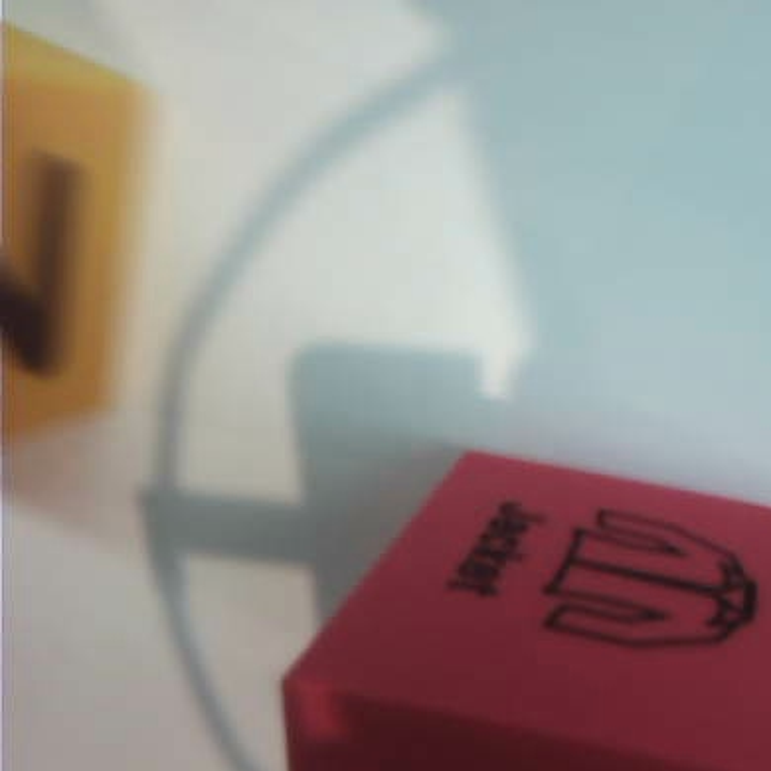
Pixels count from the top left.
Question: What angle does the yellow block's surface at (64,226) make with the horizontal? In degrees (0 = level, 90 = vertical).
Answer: 77°

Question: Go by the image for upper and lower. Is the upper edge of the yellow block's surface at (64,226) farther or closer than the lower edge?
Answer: closer

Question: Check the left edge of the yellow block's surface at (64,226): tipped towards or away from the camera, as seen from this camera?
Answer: towards

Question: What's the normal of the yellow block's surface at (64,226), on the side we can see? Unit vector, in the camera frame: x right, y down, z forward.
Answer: (0.75, 0.39, -0.53)

